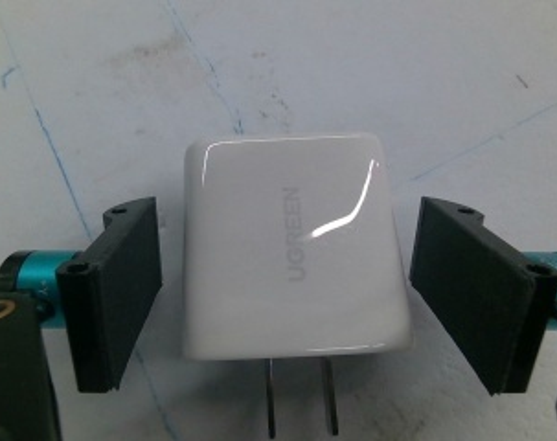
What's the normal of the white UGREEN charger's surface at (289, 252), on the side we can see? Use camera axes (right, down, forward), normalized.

(0.05, -0.33, -0.94)

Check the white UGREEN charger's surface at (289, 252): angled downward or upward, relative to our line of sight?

Up.

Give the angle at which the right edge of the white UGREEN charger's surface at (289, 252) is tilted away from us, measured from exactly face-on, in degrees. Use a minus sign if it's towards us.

5

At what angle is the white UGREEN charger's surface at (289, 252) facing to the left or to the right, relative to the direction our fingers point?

1° left.

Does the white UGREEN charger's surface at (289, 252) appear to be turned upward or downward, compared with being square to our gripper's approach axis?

Up.

